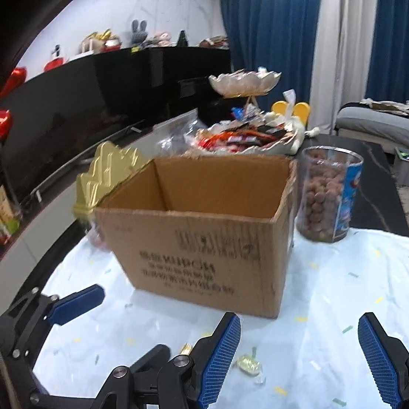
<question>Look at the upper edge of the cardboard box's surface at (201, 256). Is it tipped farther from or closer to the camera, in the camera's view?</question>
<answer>Closer</answer>
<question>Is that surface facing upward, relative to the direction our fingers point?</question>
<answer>No</answer>
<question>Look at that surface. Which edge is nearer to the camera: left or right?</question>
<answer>Right</answer>
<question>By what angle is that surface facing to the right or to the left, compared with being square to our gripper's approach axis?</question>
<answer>Left by 8°</answer>
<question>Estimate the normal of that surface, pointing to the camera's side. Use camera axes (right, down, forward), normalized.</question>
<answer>[-0.43, 0.54, -0.73]</answer>
